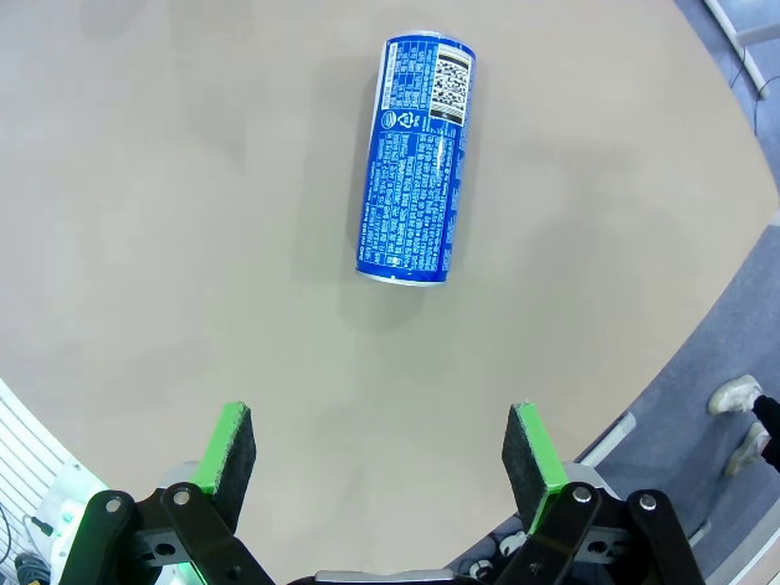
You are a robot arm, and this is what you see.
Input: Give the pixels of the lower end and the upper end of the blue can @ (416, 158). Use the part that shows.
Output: (401, 283) and (429, 32)
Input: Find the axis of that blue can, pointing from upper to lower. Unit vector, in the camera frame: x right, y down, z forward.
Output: x=-0.11, y=0.98, z=0.19
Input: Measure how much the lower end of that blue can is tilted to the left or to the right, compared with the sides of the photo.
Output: To the left by 6°.
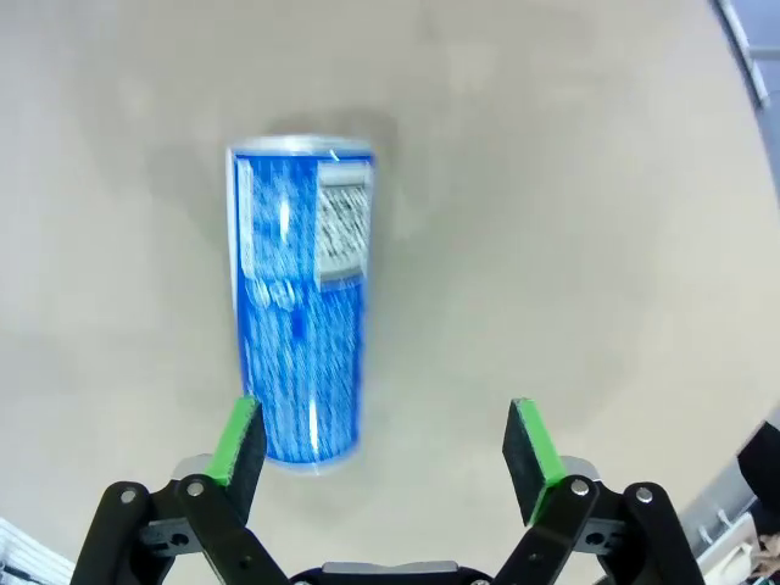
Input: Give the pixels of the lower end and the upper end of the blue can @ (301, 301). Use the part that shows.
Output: (315, 466) and (295, 135)
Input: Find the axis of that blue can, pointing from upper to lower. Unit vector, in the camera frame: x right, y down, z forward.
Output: x=-0.02, y=0.93, z=0.37
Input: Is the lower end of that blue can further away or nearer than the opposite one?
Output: Further away.
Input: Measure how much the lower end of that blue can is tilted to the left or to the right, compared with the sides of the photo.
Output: To the right by 3°.
